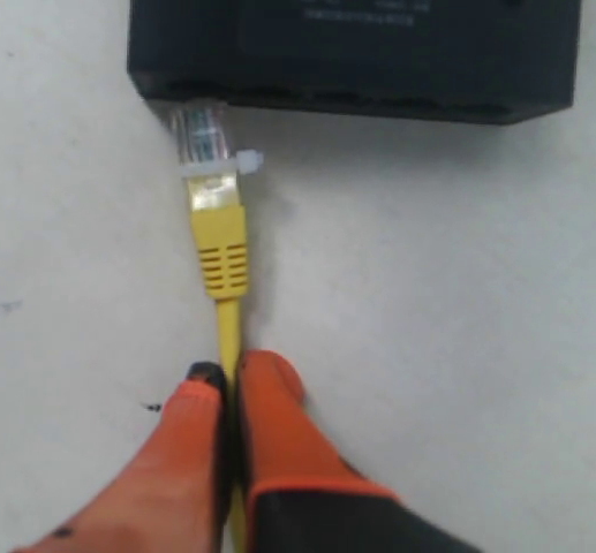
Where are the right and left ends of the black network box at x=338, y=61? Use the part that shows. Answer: x=579, y=72 and x=128, y=52
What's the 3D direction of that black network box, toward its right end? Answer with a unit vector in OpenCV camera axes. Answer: [0.99, 0.04, 0.14]
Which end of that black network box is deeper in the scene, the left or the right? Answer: Right
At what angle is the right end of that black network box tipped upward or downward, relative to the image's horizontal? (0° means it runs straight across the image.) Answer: Down by 3 degrees
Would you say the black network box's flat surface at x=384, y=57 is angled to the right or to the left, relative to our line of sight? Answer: Right
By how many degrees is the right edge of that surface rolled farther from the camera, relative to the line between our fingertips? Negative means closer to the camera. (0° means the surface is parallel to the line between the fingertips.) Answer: 1
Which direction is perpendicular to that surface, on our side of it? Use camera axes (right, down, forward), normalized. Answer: [0.15, 0.13, -0.98]
